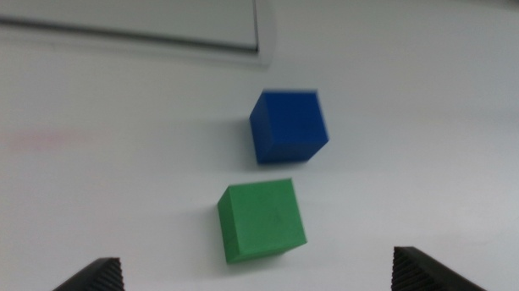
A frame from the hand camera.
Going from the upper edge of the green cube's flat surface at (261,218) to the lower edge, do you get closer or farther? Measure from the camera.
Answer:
closer
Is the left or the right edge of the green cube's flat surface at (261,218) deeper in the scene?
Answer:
the right edge
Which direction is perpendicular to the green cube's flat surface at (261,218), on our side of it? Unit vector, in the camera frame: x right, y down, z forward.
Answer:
(0.20, -0.34, -0.92)
